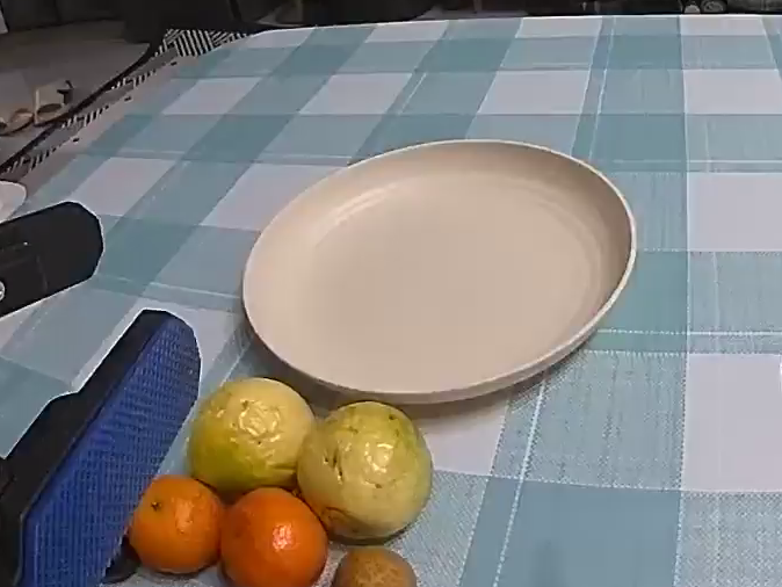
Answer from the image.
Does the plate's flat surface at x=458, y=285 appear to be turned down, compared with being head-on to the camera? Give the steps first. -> Normal (right, down, forward): x=-0.21, y=-0.72, z=-0.66
Result: No.
